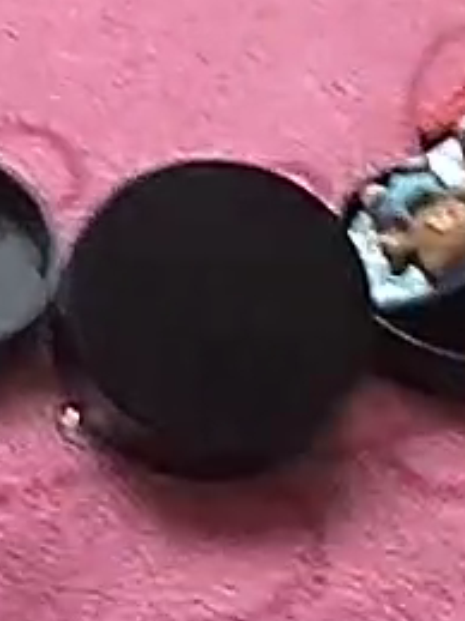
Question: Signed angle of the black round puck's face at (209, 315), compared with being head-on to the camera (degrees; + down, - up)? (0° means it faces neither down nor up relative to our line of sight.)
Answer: -21

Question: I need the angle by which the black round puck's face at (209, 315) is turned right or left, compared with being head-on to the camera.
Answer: 13° right

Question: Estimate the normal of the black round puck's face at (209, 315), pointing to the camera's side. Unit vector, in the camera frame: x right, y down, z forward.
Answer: x=0.22, y=-0.35, z=-0.91

